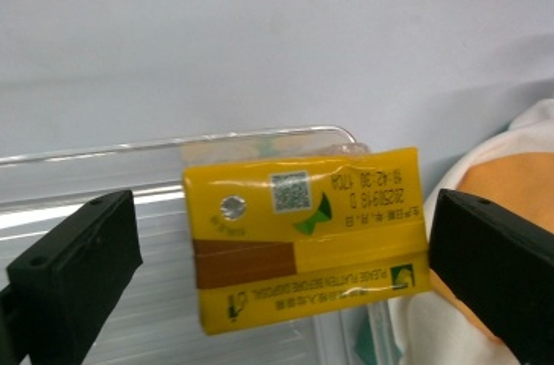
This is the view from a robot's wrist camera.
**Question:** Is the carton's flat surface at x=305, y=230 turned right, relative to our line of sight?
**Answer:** Yes.

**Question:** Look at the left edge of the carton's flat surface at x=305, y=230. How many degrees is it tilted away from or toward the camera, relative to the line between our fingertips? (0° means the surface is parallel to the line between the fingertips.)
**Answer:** 8 degrees toward.

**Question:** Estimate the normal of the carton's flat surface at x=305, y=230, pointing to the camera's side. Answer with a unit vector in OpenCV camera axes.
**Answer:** x=0.23, y=0.00, z=-0.97

